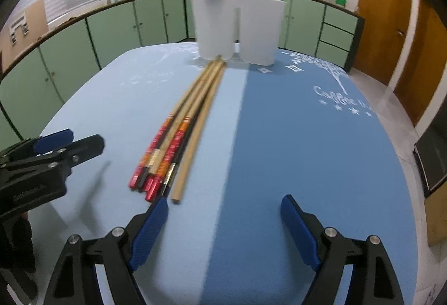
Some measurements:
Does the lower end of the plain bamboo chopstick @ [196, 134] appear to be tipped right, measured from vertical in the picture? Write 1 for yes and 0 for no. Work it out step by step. Ends: lower [173, 203]; upper [222, 68]
Result: 0
